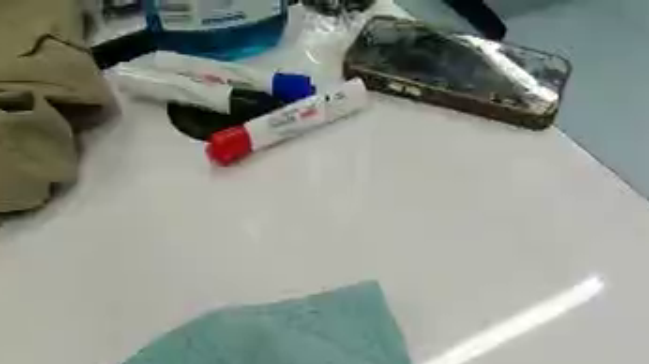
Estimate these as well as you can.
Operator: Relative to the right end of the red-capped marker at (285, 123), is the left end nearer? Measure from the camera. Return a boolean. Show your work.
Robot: Ends: left (207, 154); right (366, 92)
Axis, right to left (right, down, forward): (-0.86, 0.31, -0.41)
Result: true
